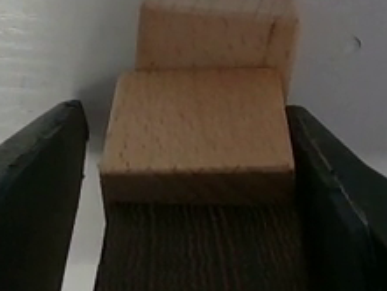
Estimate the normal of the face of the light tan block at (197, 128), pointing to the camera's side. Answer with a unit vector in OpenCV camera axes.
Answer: (-0.04, -0.79, -0.62)
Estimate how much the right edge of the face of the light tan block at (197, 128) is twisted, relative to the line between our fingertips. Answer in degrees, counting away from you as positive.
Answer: -1
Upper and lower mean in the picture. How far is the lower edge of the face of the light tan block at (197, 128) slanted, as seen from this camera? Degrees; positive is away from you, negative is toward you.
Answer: -53
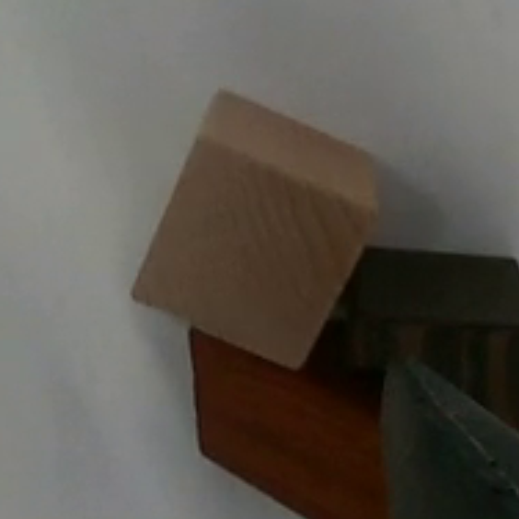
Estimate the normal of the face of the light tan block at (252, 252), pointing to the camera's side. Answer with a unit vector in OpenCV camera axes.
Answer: (-0.08, 0.38, -0.92)
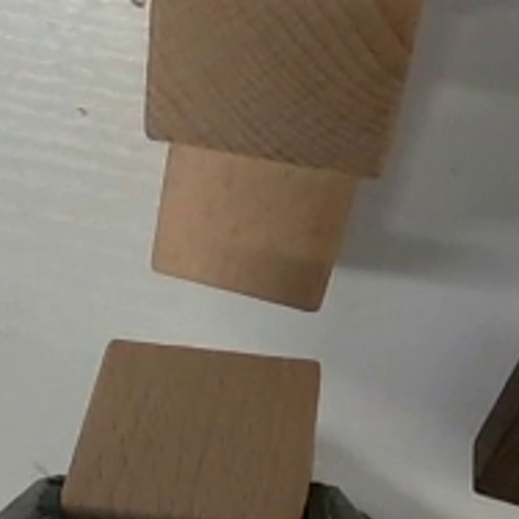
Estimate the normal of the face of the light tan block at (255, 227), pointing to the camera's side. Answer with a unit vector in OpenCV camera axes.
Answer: (-0.18, 0.57, -0.80)
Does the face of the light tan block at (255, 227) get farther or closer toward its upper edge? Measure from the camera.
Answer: closer
